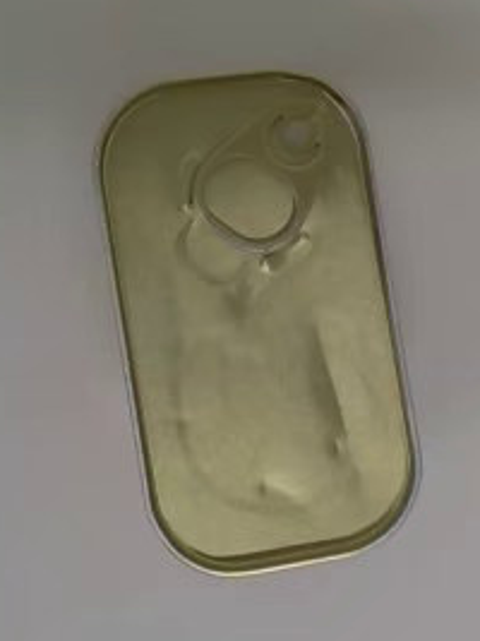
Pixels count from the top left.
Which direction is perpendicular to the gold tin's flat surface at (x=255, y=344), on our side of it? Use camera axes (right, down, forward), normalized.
(0.01, 0.01, -1.00)
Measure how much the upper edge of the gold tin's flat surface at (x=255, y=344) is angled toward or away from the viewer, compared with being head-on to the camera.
2° toward
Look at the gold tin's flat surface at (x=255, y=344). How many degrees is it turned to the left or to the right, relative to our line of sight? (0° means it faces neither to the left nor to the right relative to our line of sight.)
1° right
